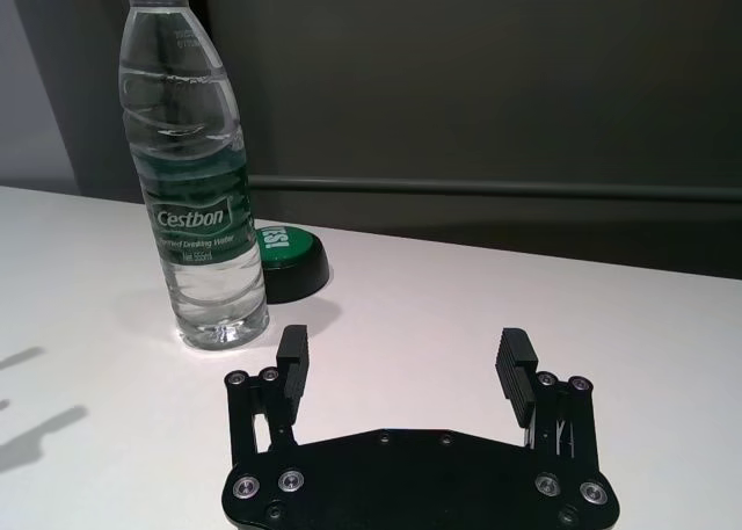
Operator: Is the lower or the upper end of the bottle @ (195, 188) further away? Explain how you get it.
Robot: Ends: upper (159, 0); lower (226, 347)
Axis, lower to upper (right, down, forward): (0.00, -0.89, -0.46)
Result: lower
